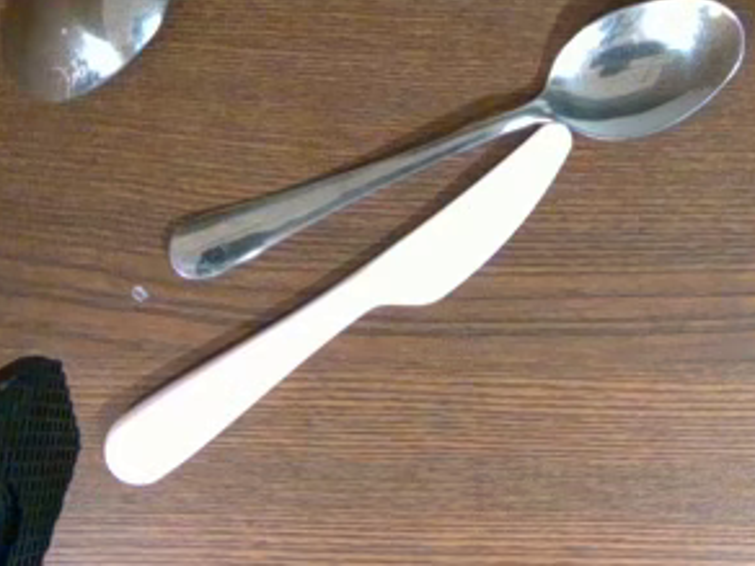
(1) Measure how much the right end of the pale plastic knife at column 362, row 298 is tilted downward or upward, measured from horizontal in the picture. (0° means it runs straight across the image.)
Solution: Up by 33°
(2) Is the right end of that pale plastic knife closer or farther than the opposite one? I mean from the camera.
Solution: Closer
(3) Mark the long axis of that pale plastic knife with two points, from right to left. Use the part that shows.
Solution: column 583, row 151 and column 108, row 465
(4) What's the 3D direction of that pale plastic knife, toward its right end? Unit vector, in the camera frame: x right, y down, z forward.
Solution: [0.83, -0.54, -0.14]
